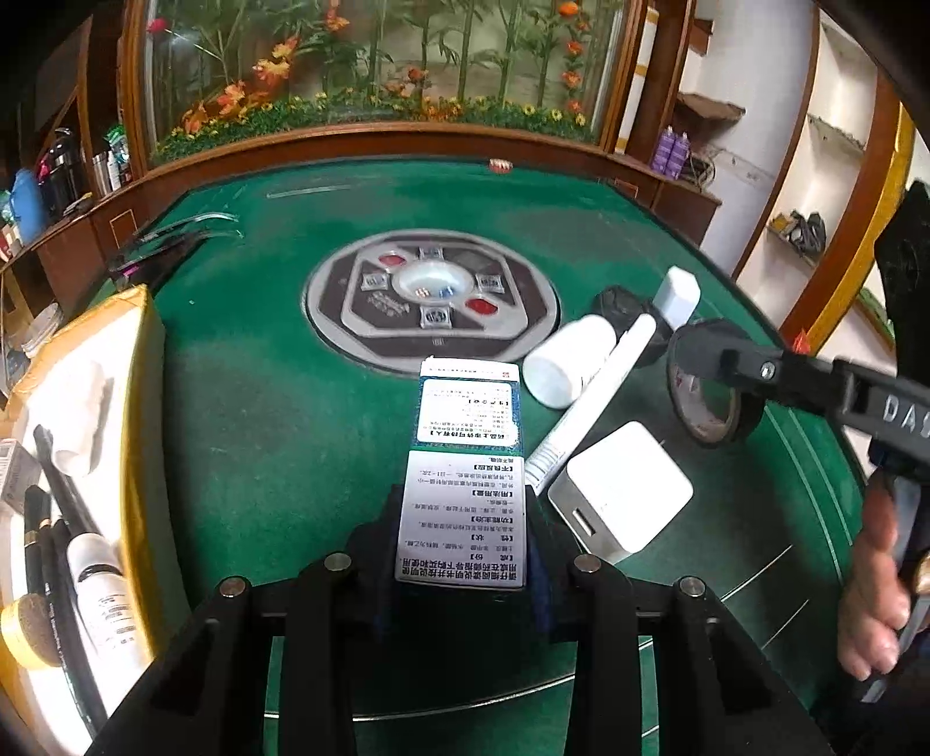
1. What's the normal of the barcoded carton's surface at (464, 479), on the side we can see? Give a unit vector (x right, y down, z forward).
x=0.04, y=-0.57, z=-0.82
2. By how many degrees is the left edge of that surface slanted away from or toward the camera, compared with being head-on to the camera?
Toward by 3°.
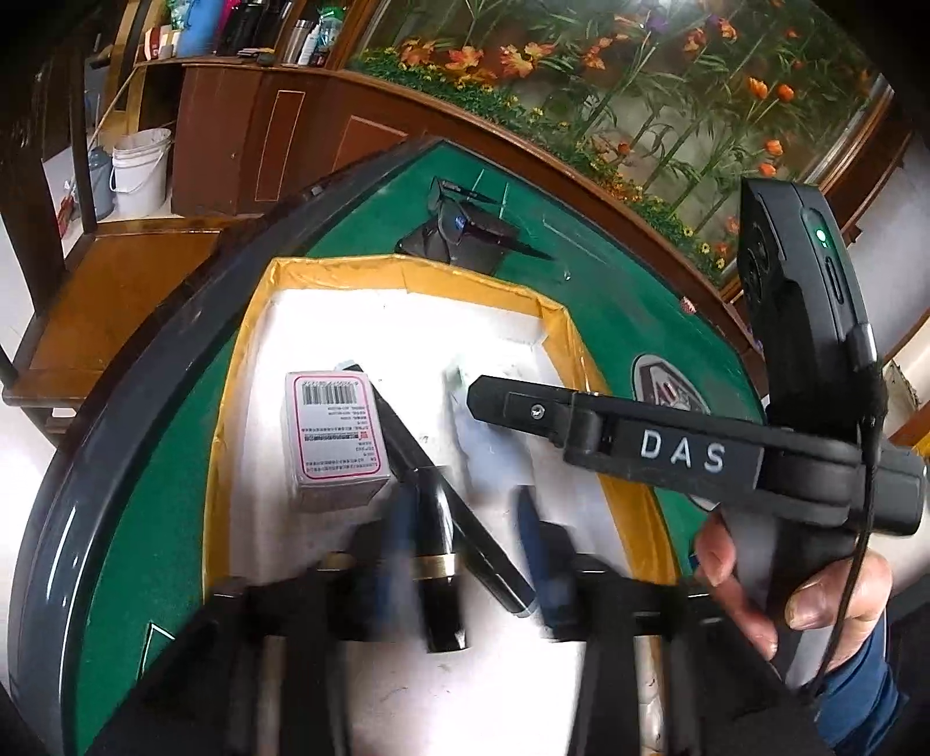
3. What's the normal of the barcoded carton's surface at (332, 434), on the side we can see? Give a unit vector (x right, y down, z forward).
x=0.48, y=-0.52, z=-0.70
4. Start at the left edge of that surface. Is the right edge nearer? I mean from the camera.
No.
